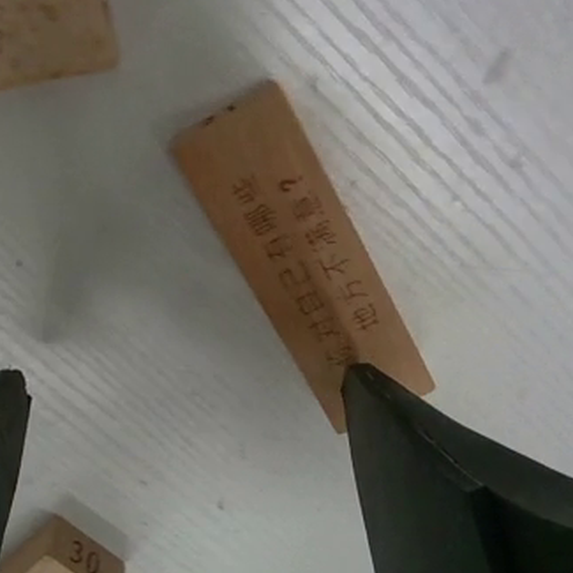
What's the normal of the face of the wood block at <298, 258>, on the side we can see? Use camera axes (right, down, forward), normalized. [0.13, 0.36, -0.92]
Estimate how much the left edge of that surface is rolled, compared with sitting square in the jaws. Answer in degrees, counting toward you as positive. 2
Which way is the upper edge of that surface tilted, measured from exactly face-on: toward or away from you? toward me
